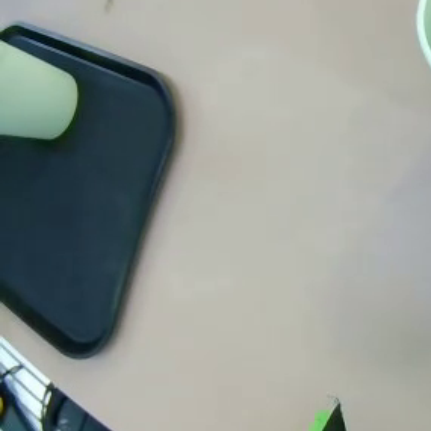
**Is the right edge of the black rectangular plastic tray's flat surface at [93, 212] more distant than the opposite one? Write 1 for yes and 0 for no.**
0

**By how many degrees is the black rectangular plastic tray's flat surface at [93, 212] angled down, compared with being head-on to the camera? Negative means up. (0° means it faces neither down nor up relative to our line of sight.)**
-4

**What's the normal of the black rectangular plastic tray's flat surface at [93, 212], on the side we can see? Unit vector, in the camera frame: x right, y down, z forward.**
x=-0.51, y=-0.05, z=-0.86

